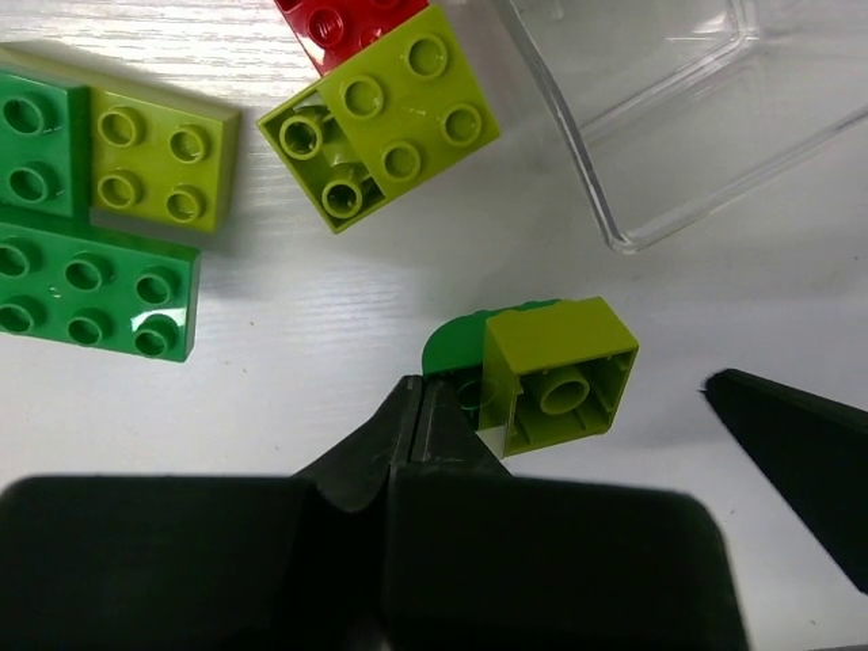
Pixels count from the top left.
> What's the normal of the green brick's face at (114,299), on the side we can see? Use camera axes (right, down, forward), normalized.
x=0.11, y=0.49, z=-0.87
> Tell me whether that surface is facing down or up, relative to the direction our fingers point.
Up.
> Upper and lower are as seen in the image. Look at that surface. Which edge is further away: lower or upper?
The lower edge.
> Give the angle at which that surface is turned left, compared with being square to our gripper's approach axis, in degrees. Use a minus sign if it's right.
-7
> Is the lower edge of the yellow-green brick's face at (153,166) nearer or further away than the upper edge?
Further away.
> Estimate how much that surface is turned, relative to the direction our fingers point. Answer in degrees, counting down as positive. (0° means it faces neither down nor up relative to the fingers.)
-20
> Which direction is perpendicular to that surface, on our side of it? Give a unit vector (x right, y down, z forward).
x=0.13, y=0.49, z=-0.86
